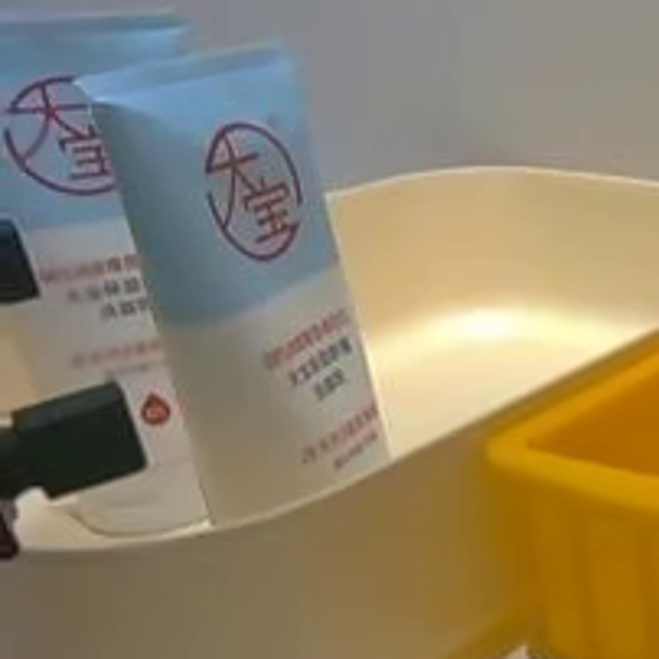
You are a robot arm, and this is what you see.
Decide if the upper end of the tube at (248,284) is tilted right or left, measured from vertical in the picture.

Left

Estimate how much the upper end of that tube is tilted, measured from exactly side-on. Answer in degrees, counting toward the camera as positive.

8

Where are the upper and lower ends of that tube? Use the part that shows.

(185,52) and (308,502)

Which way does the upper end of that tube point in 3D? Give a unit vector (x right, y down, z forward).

x=-0.21, y=-0.96, z=-0.17

